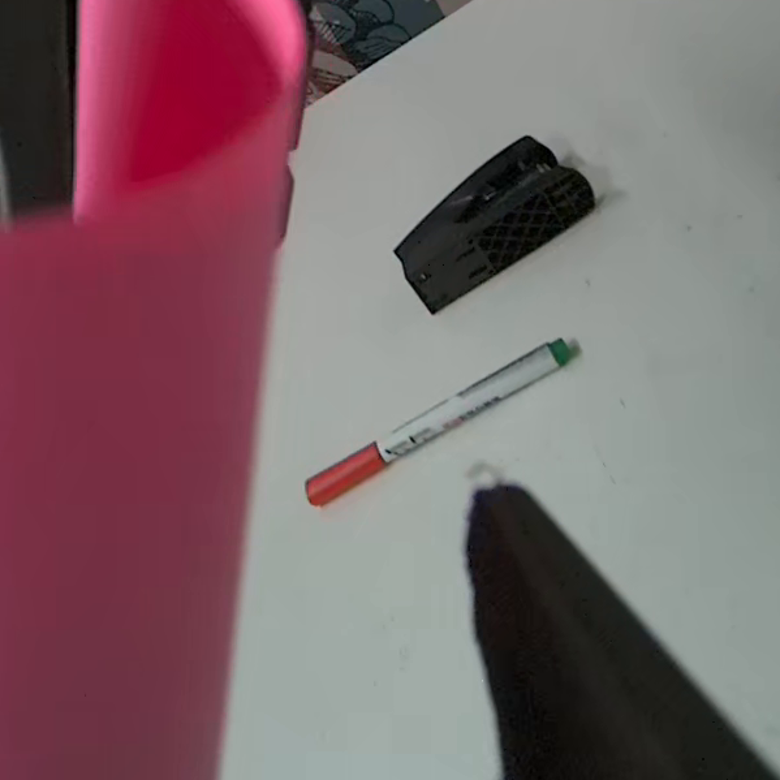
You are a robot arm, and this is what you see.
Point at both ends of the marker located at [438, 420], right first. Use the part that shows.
[571, 343] and [306, 496]
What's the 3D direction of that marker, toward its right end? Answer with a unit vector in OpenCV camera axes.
(0.86, -0.48, -0.19)
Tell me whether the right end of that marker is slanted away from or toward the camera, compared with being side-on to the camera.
Toward
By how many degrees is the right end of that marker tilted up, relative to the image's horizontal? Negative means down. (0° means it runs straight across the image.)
30
